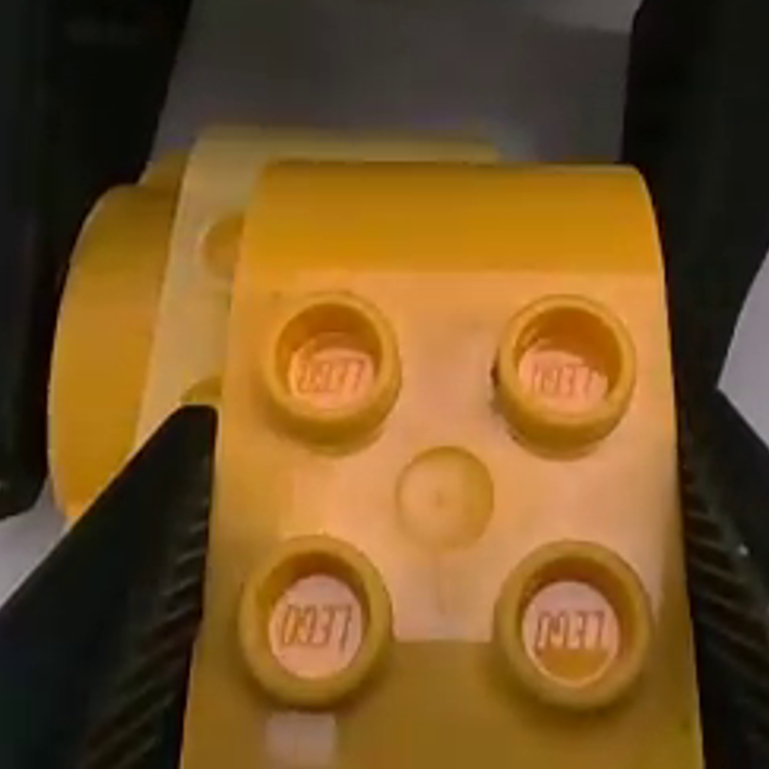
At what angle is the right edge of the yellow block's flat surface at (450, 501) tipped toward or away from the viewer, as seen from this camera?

0 degrees.

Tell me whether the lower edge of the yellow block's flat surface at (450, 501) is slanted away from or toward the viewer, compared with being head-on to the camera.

Toward.

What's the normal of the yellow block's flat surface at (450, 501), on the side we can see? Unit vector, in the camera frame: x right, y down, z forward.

x=-0.04, y=-0.24, z=-0.97

